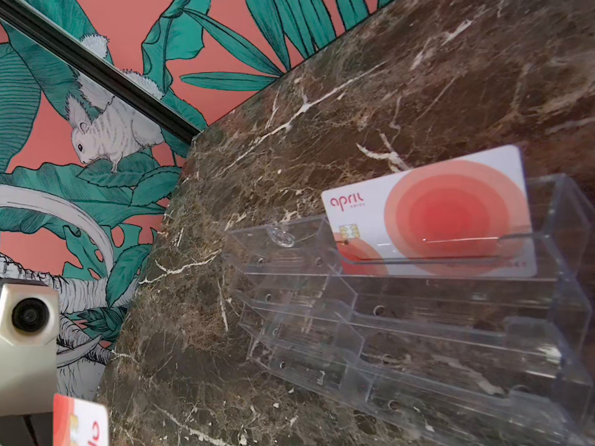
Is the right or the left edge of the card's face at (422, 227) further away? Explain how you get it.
Normal (right, down, forward): x=-0.62, y=0.36, z=-0.70
Result: The left edge

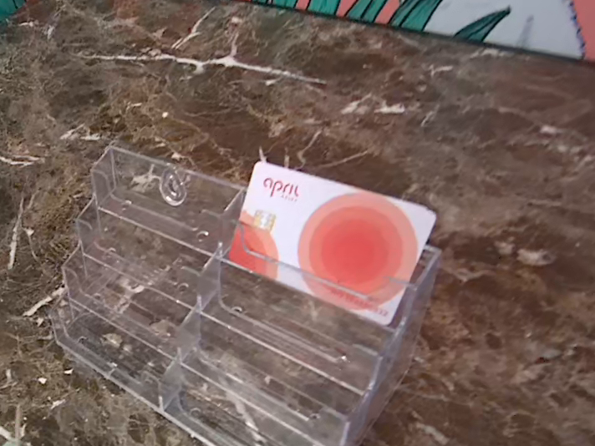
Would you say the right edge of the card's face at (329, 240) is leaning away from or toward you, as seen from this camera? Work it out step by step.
Normal (right, down, forward): x=-0.38, y=0.08, z=-0.92
Result: Toward me

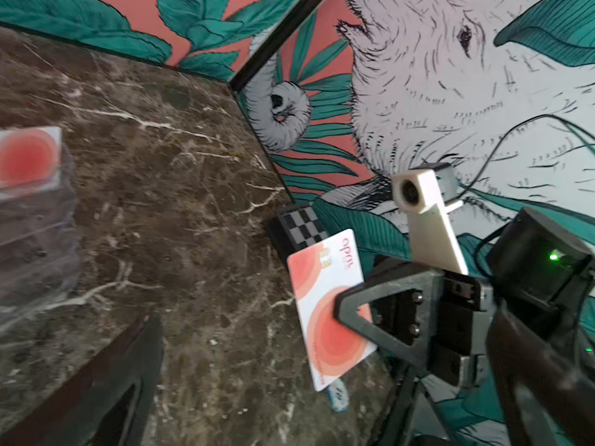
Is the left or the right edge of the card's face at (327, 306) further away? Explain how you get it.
Normal (right, down, forward): x=0.50, y=0.07, z=-0.86
Result: The right edge

